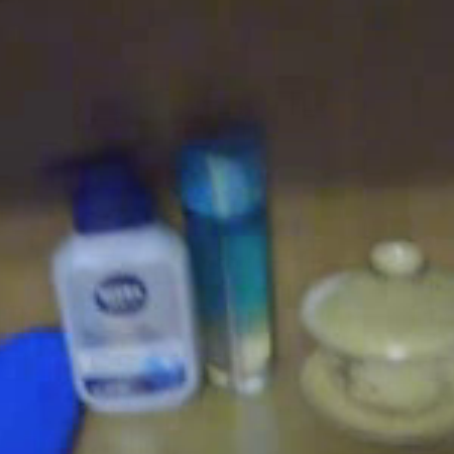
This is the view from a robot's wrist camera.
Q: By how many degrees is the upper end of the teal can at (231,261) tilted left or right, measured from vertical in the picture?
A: 7 degrees left
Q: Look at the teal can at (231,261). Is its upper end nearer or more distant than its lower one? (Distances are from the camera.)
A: nearer
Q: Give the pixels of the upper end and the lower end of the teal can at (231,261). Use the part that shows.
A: (215,127) and (246,395)
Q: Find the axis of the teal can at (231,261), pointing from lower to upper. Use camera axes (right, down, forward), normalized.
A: [-0.09, -0.90, -0.42]
